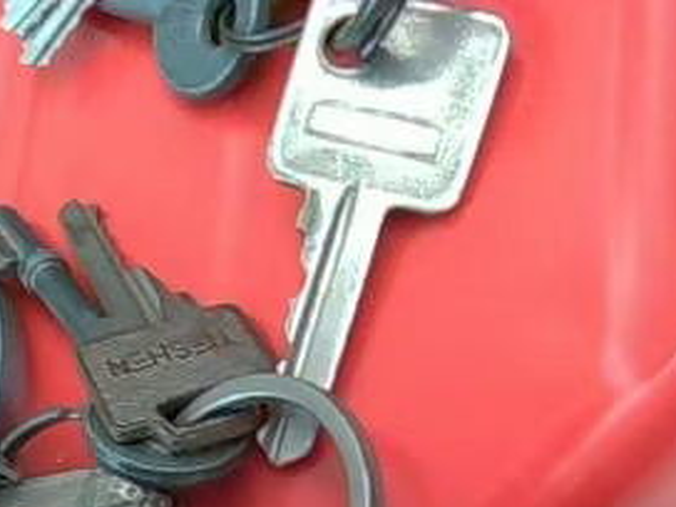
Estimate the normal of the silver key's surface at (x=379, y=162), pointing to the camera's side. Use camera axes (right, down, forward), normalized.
[-0.27, -0.33, -0.91]
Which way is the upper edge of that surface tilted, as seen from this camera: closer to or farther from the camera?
farther
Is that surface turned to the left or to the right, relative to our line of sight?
left
